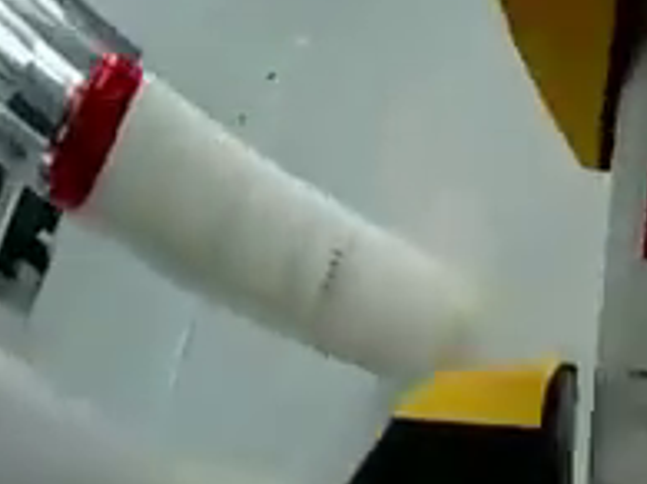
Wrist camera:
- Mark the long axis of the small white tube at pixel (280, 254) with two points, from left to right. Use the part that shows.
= (110, 138) and (465, 350)
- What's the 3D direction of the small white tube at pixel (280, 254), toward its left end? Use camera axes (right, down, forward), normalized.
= (-0.78, -0.44, -0.44)
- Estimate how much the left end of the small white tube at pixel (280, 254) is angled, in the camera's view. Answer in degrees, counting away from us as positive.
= -26
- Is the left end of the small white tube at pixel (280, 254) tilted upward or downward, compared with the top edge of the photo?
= up
